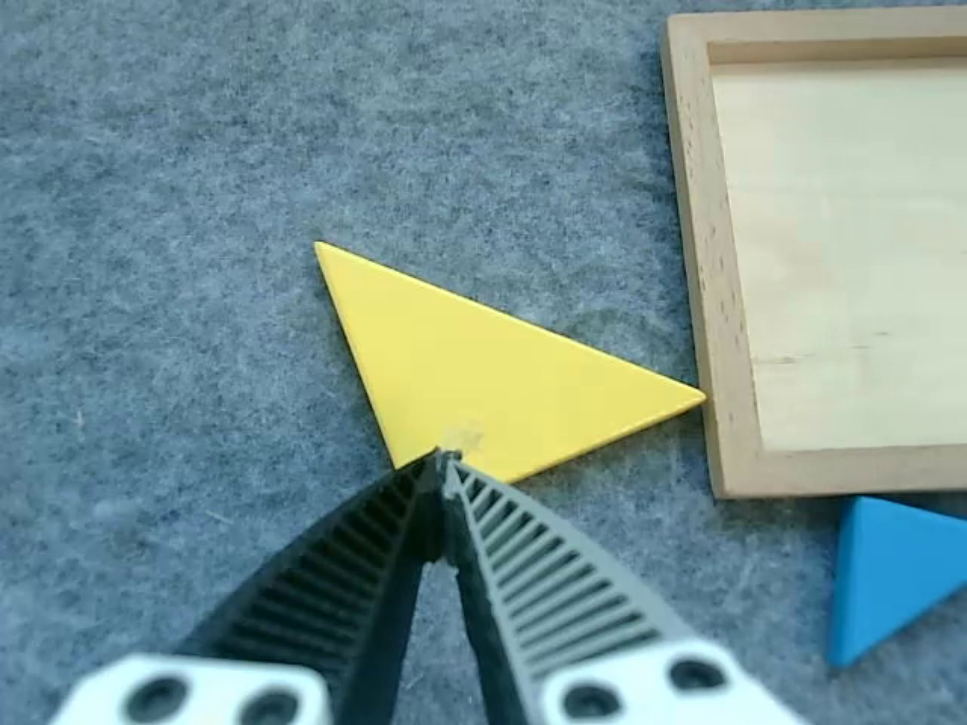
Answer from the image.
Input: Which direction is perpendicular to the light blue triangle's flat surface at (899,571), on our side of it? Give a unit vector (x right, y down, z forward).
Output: x=-0.08, y=-0.31, z=-0.95
